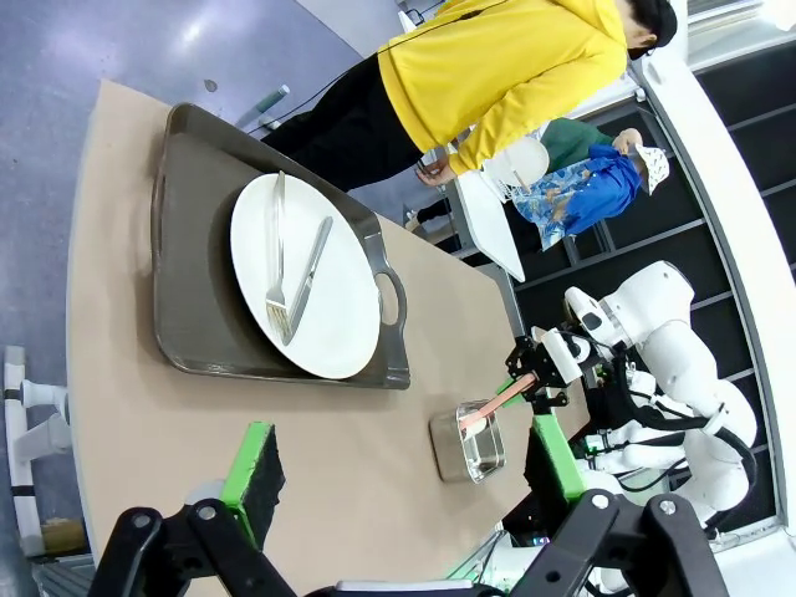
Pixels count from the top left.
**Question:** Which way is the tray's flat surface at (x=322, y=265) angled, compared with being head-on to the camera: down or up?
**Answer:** Up

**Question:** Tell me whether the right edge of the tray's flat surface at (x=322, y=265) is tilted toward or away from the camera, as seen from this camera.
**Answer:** Away

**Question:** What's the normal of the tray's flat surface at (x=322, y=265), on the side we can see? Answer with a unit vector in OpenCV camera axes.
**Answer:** [0.79, -0.33, -0.51]

